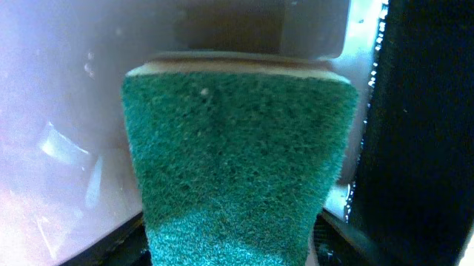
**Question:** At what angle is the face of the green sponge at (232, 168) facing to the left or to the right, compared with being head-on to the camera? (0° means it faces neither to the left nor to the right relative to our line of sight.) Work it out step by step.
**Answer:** Normal (right, down, forward): x=0.03, y=0.39, z=-0.92
Result: to the right by 1°

